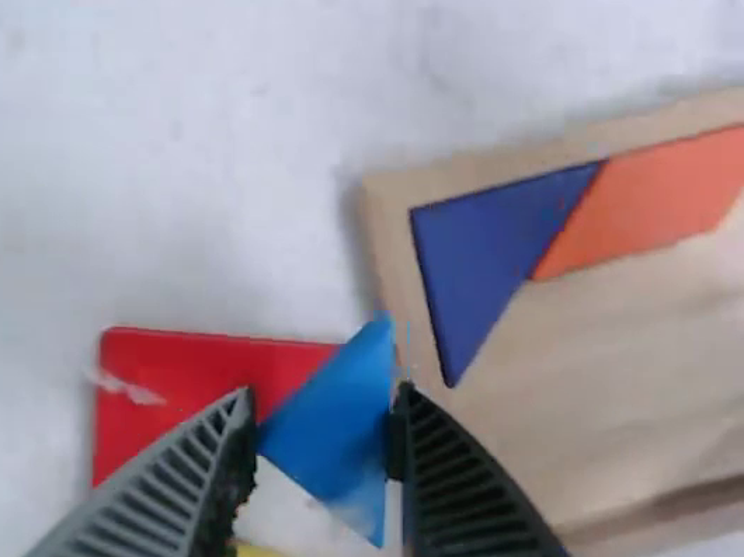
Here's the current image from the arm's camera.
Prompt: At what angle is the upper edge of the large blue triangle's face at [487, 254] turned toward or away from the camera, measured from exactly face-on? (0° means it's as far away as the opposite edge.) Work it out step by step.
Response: Normal (right, down, forward): (0.14, 0.16, -0.98)
Result: 8 degrees toward the camera

